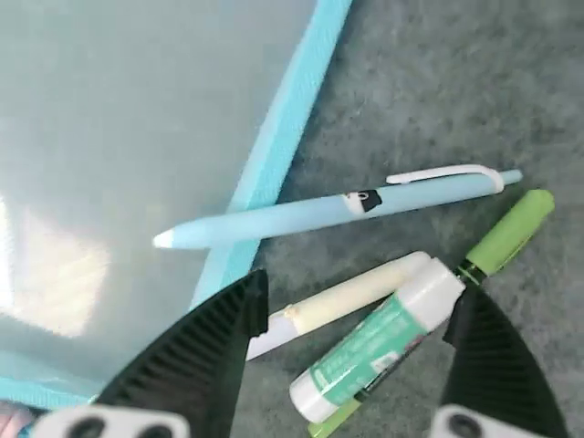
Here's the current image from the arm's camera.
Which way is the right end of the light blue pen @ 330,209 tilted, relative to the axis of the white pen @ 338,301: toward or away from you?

away from me

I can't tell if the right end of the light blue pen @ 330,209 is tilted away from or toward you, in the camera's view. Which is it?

away from me

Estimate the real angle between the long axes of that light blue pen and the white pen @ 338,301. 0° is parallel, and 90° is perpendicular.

17°

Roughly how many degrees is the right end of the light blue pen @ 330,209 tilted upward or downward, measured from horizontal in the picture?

12° upward

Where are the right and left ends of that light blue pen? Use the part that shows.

521,170 and 153,246

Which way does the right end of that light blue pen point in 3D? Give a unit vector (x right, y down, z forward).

(0.97, -0.20, 0.16)

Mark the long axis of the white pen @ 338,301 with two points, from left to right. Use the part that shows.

242,349 and 434,254

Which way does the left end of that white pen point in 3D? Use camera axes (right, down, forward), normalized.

(-0.90, 0.44, -0.01)

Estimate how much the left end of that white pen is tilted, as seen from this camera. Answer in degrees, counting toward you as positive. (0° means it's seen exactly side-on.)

1

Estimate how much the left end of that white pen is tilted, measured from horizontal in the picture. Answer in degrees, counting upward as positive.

-26

